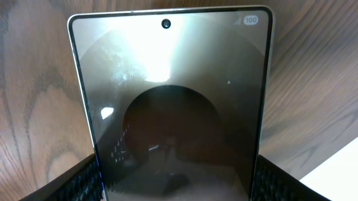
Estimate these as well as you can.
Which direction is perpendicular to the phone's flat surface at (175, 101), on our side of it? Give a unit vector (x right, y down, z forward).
[-0.04, 0.31, -0.95]
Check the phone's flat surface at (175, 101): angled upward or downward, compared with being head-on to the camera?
Downward
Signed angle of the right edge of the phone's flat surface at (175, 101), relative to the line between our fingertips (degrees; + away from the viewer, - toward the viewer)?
-2
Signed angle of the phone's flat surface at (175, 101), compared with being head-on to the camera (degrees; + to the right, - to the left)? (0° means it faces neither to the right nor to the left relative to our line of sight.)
-4
